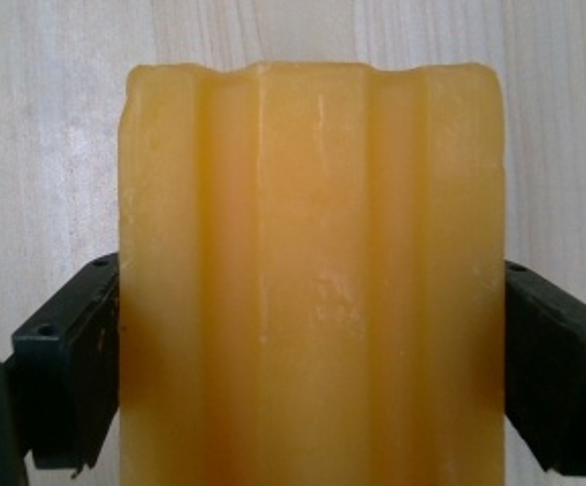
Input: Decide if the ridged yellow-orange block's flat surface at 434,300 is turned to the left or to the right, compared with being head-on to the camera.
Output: Right
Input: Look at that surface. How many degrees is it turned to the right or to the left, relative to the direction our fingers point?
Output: 1° left
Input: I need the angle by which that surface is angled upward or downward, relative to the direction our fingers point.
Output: 17° up
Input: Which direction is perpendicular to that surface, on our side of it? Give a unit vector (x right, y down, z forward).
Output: [0.07, 0.02, -1.00]
